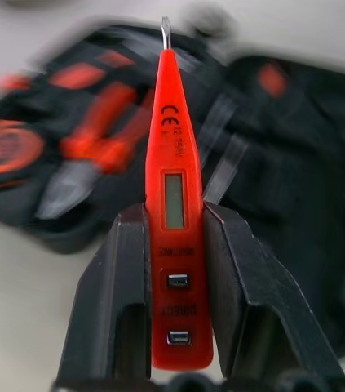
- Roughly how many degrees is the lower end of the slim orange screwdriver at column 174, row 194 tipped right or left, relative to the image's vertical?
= 3° right
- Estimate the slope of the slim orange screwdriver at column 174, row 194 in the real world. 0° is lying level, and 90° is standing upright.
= 15°
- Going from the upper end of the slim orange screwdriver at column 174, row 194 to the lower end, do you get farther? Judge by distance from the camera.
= no
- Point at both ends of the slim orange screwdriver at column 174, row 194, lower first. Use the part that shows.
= column 184, row 369 and column 164, row 17
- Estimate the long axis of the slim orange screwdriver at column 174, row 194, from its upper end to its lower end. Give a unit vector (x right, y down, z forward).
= x=0.05, y=0.93, z=-0.38
